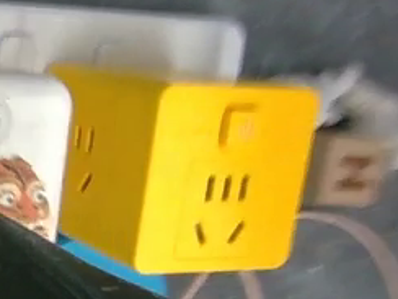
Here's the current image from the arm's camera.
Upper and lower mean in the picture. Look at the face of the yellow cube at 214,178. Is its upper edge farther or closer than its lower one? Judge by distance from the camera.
closer
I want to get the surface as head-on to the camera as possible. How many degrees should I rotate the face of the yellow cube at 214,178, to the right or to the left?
turn it 45° to the left
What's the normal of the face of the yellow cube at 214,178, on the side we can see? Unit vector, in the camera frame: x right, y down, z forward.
x=0.67, y=0.20, z=-0.71
